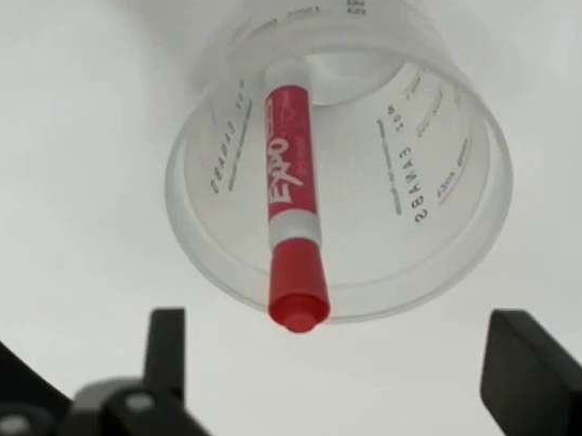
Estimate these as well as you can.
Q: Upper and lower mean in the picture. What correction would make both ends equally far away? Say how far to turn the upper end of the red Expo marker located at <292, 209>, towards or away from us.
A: turn it towards us by 50°
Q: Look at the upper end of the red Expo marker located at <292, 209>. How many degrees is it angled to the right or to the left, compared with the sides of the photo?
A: left by 4°
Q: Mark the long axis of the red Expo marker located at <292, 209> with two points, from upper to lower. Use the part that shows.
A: <284, 84> and <299, 333>
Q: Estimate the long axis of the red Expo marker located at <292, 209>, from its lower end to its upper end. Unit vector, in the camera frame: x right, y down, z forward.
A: (-0.04, -0.67, 0.74)
